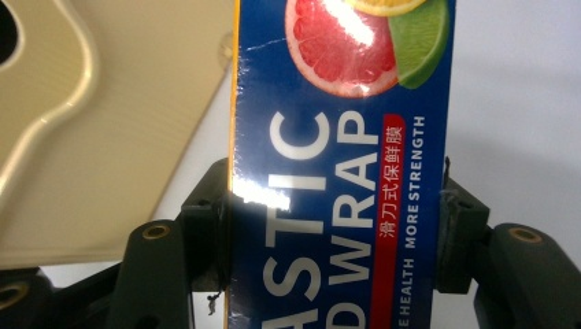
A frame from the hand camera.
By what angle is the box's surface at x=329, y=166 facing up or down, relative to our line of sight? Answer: Down by 3 degrees.
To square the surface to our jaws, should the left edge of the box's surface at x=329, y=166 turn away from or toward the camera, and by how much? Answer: Turn it toward the camera by 6 degrees.
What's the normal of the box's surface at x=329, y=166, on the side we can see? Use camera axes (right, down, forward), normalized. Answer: [-0.09, 0.05, -0.99]
